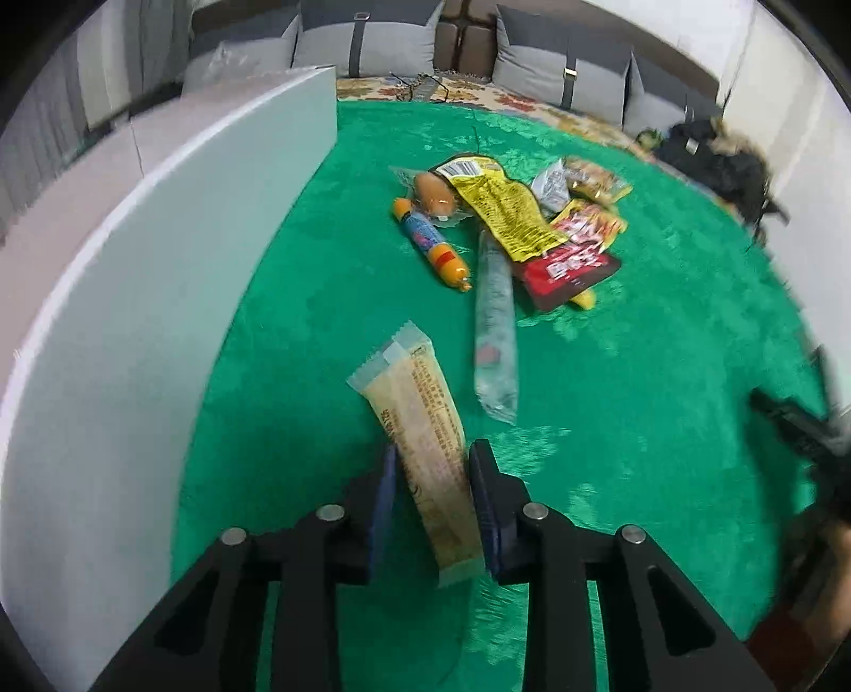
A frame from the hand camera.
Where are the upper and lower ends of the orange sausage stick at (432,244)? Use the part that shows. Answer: (395,199) and (467,290)
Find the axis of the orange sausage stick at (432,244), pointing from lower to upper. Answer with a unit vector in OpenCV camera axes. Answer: [-0.45, -0.76, 0.47]
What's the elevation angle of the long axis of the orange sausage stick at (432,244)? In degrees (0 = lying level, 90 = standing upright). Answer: 0 degrees
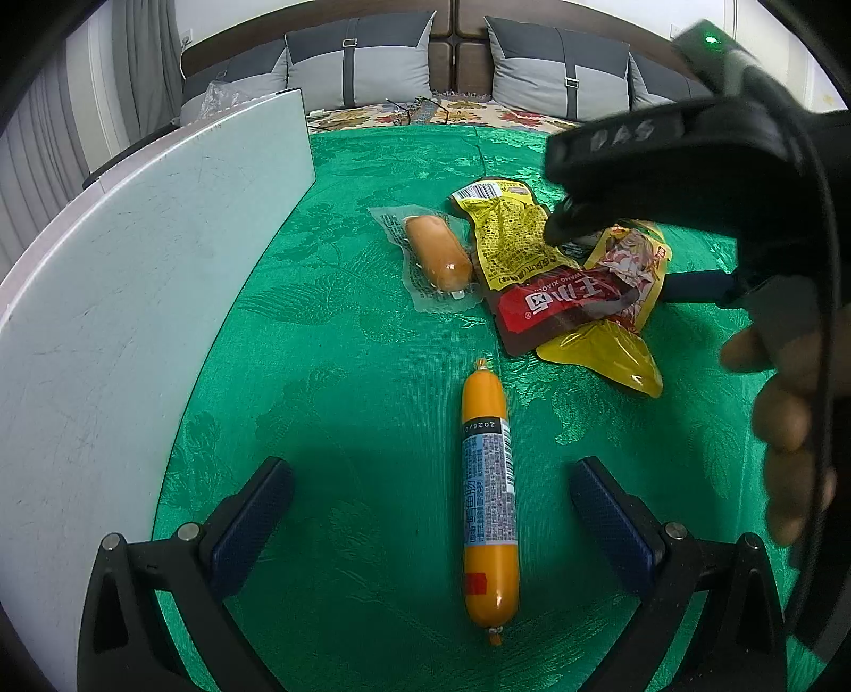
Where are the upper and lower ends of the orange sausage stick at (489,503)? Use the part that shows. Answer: (479,358) and (491,645)
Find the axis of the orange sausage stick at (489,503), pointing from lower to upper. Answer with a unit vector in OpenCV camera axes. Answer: [0.02, -0.79, 0.61]
